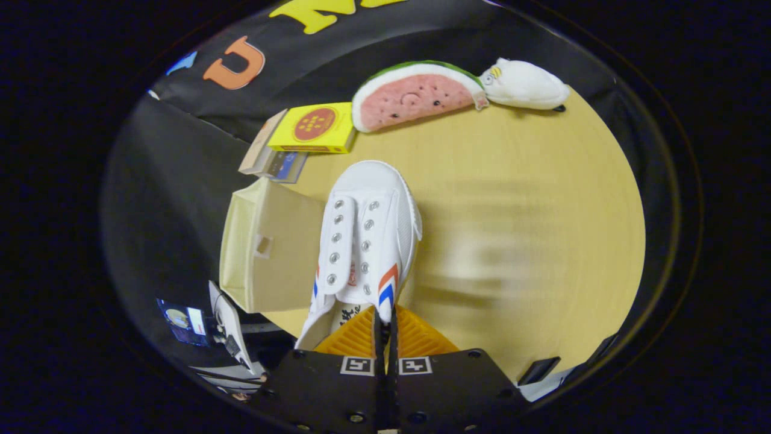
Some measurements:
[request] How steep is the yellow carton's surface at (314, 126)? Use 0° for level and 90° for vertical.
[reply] 21°
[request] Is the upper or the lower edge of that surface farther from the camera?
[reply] Upper
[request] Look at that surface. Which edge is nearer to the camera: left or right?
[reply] Right
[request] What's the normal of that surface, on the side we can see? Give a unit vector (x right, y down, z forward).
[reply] (-0.16, -0.15, -0.98)
